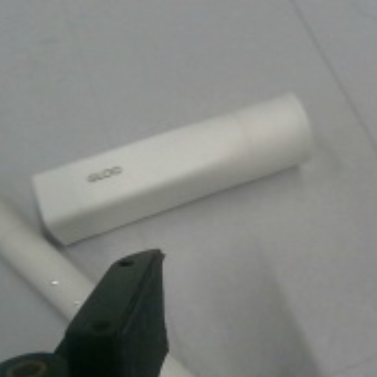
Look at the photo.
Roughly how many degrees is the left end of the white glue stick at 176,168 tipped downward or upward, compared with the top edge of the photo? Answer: 18 deg downward
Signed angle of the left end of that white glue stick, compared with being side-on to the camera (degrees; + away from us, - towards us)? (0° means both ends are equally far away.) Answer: -4
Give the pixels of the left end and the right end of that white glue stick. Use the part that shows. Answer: 39,212 and 308,126
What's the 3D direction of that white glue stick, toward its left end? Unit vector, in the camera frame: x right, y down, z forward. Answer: x=-0.95, y=0.31, z=-0.07
